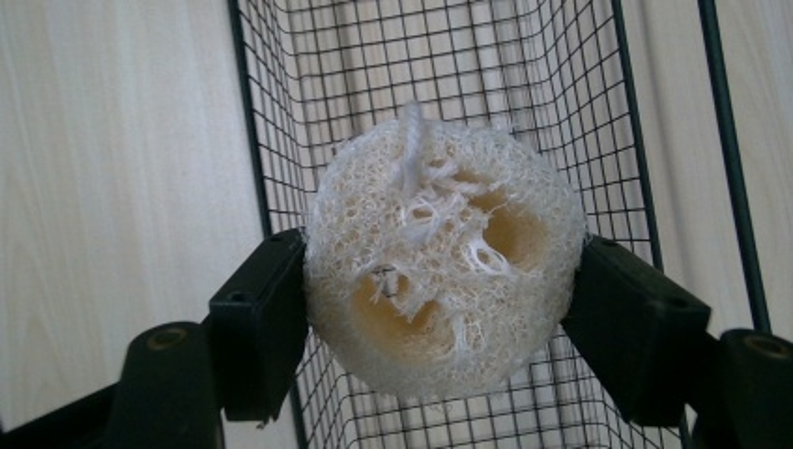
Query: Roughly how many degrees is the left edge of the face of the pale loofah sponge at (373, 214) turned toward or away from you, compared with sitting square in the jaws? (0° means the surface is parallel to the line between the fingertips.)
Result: Toward by 1°.
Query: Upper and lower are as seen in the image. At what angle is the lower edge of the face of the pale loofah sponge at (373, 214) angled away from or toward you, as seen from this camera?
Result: Away by 12°.
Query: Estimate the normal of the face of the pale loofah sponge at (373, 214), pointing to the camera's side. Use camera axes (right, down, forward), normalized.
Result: (0.03, 0.23, -0.97)
